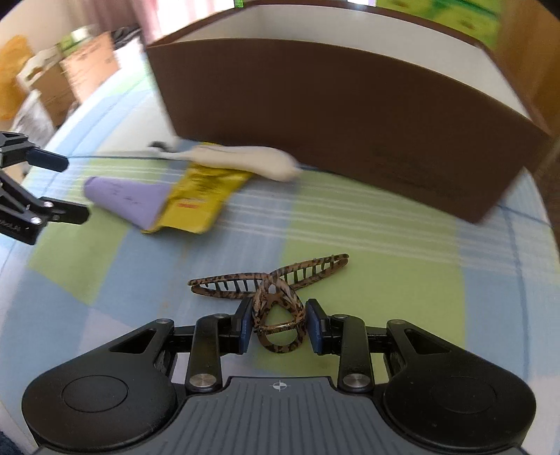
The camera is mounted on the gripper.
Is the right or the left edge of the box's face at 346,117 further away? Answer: The left edge.
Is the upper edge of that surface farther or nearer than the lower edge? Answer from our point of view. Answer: Nearer.
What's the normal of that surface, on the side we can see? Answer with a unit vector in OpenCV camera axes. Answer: x=-0.40, y=0.79, z=-0.46
